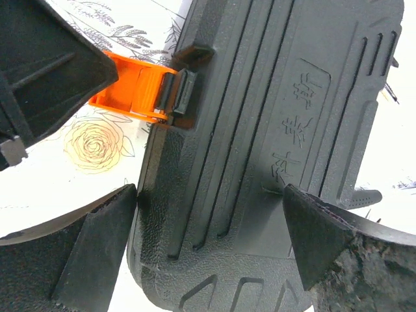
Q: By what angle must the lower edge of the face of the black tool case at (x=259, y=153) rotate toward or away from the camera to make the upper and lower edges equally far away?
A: turn it 6° toward the camera
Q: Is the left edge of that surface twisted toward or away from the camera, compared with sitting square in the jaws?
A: toward the camera
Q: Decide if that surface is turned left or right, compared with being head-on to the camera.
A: right
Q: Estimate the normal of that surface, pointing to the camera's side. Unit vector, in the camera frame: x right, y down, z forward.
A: x=0.36, y=0.10, z=-0.93
